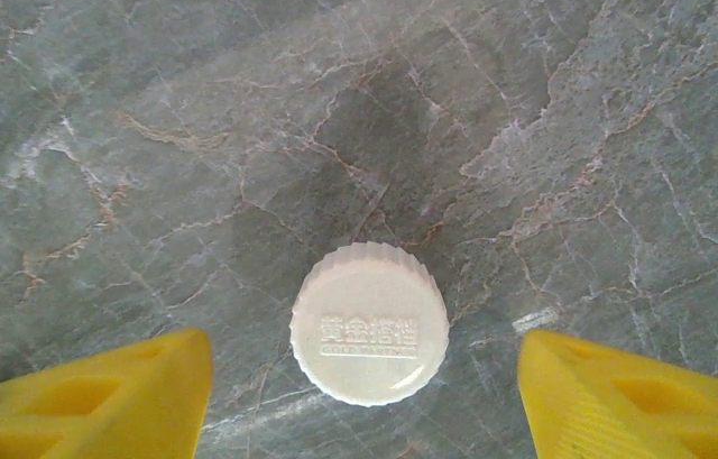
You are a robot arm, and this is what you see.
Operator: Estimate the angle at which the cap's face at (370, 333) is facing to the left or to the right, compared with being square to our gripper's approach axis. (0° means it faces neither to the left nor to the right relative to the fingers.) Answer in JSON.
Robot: {"direction": "left", "degrees": 1}
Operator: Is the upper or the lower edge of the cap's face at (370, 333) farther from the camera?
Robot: Lower
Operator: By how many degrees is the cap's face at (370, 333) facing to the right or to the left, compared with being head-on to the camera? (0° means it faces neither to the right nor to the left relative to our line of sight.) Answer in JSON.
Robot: {"direction": "none", "degrees": 0}
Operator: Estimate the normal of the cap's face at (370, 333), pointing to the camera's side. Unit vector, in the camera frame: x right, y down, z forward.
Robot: x=-0.03, y=0.24, z=-0.97
